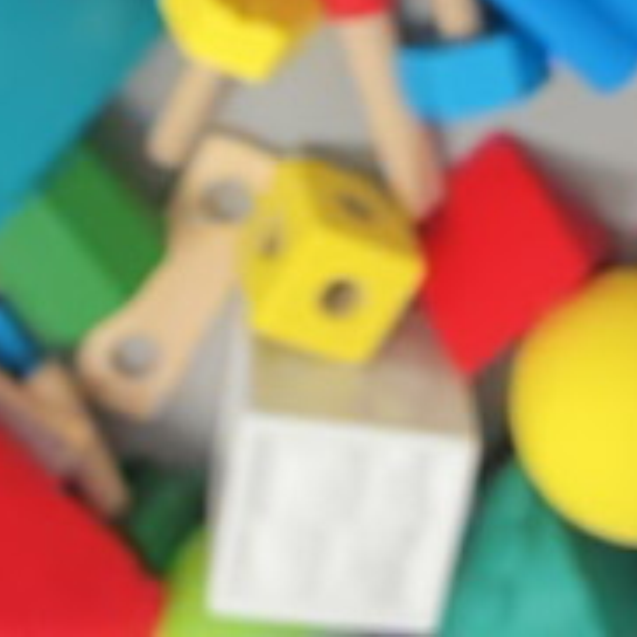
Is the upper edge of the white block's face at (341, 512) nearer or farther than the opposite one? nearer
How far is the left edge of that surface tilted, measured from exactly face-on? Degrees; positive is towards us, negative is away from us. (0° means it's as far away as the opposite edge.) 1
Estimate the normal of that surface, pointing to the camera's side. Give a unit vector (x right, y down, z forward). (0.00, 0.59, -0.81)
